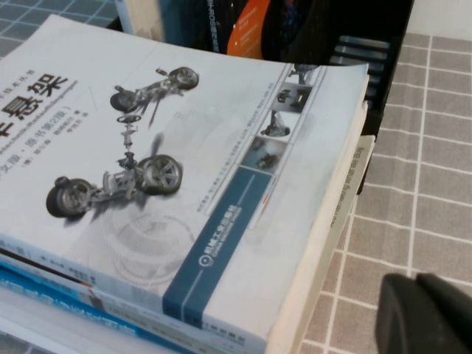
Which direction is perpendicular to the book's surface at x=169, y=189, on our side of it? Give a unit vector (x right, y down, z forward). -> [-0.02, -0.65, -0.76]
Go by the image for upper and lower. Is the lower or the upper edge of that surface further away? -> the upper edge
